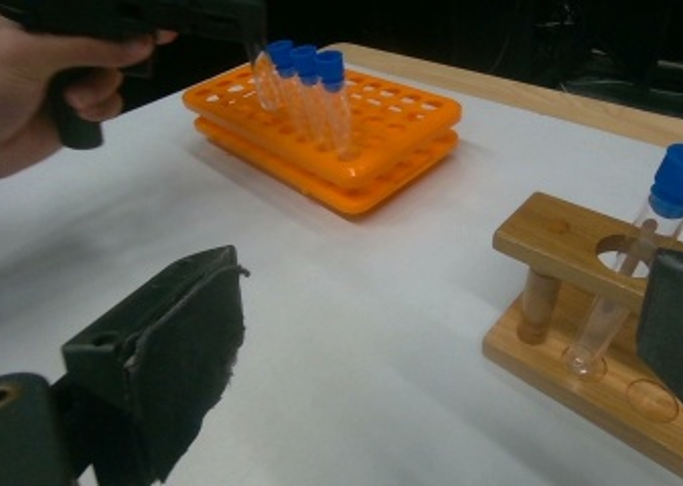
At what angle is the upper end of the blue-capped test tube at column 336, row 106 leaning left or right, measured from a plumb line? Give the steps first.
Ends: upper column 328, row 50; lower column 344, row 159
Axis, lower to upper (right, down, forward): (-0.12, -0.67, -0.73)
Up: (-0.17, -0.74, -0.65)
Result: 2° right
